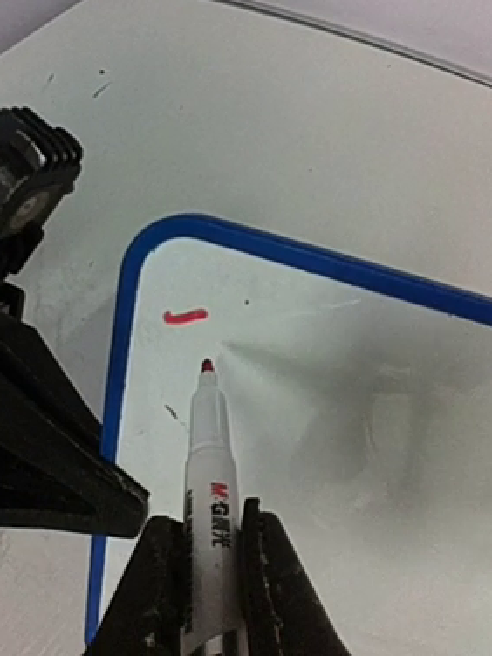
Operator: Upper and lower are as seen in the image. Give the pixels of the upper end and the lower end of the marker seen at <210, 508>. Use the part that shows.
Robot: <205, 360> and <216, 655>
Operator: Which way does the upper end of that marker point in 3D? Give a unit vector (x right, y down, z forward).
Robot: x=-0.08, y=-0.44, z=0.90
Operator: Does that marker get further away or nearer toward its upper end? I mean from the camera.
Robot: Further away
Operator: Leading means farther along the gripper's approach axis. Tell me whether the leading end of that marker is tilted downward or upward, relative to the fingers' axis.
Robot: Downward
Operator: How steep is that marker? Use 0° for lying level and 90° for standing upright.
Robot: 32°
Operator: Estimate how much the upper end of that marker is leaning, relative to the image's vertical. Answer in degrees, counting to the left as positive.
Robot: 2
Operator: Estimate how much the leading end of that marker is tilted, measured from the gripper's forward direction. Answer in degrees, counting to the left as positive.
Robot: 1
